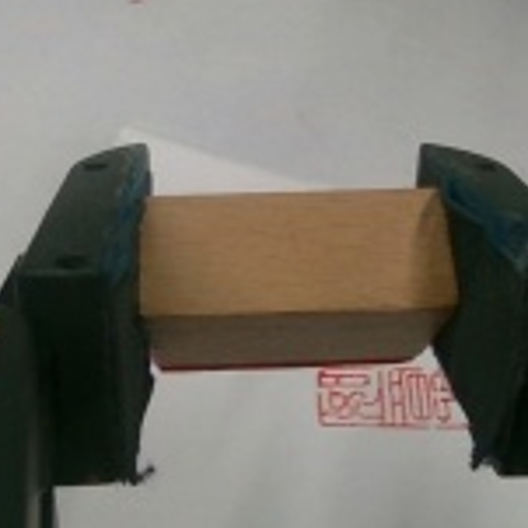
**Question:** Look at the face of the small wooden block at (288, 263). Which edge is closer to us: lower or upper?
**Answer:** lower

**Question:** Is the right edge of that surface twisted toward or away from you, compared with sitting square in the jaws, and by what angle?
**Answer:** 4° away

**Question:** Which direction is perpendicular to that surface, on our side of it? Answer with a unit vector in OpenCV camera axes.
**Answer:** x=0.09, y=-0.46, z=-0.88

